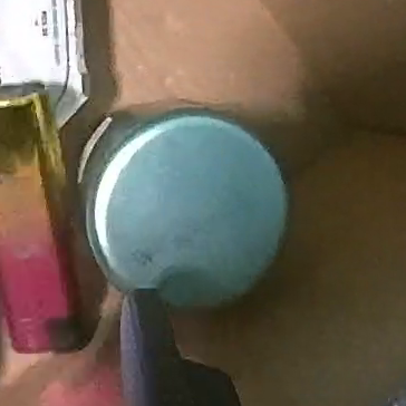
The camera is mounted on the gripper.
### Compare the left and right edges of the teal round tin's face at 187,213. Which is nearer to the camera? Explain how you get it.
Normal (right, down, forward): (0.20, 0.14, -0.97)
Result: the left edge

